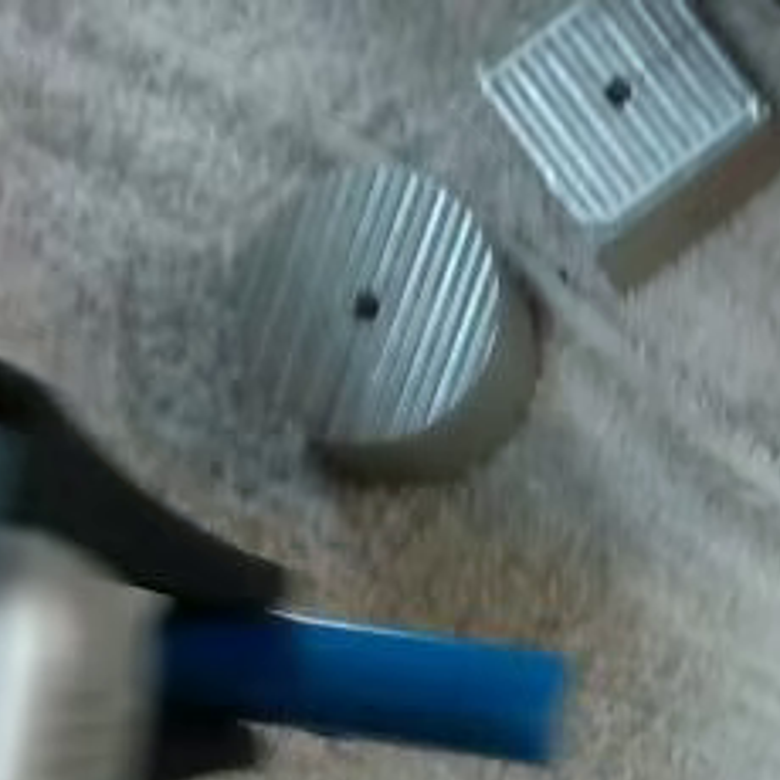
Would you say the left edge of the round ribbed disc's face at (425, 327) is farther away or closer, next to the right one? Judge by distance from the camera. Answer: farther away
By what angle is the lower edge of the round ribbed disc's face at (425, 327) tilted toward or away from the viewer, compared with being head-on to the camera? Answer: toward by 15 degrees
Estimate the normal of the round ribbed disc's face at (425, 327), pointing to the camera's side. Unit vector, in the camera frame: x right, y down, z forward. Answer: x=-0.30, y=-0.23, z=-0.93
